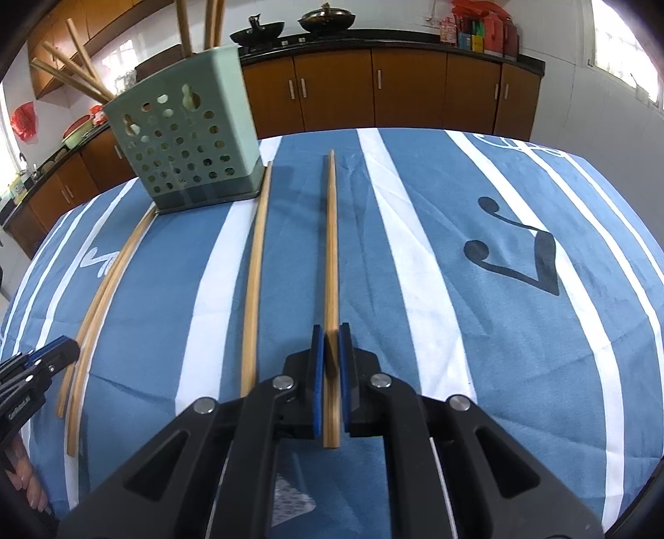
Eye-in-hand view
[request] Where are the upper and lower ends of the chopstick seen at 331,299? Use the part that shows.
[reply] 331,149 and 331,448
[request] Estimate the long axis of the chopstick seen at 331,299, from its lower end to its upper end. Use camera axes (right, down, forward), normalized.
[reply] x=0.00, y=-0.77, z=0.64
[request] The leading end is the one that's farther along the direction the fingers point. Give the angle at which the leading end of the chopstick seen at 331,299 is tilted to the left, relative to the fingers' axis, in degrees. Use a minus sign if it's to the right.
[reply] 0
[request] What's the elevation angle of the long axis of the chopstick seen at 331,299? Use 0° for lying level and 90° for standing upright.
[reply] 0 degrees
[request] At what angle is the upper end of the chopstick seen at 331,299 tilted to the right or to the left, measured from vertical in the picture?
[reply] 0 degrees
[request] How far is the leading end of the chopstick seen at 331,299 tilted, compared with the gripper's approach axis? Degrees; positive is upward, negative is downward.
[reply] 36
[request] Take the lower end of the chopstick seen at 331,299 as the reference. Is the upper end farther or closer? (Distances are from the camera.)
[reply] farther
